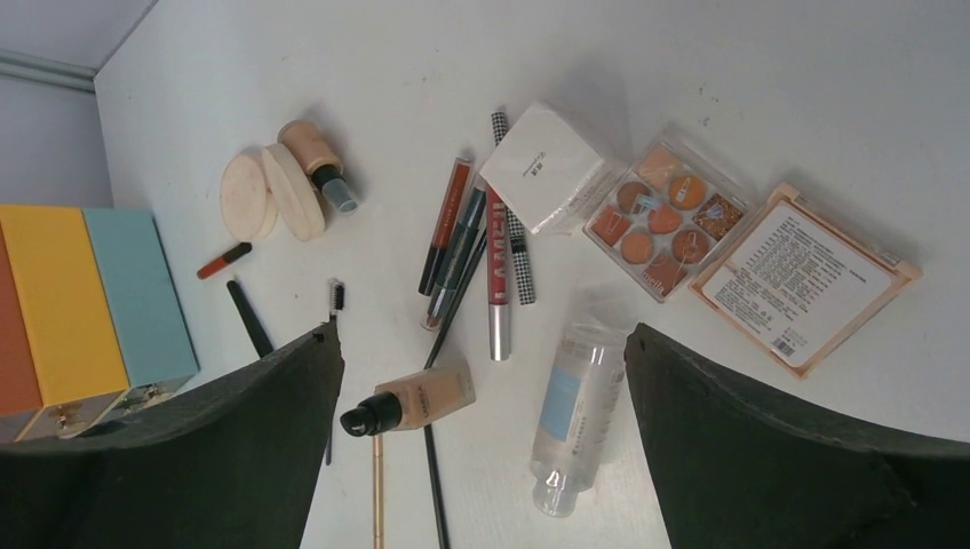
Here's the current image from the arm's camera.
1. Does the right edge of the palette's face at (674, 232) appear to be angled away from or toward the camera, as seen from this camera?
Toward
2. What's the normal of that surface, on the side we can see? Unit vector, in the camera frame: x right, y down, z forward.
x=-0.59, y=0.06, z=-0.81
